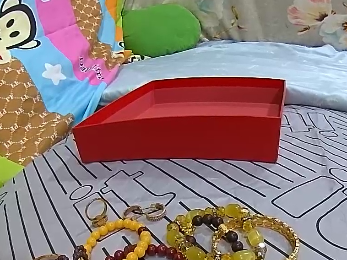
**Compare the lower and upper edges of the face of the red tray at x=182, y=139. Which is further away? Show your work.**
Normal (right, down, forward): x=-0.33, y=0.38, z=-0.86
Result: Lower

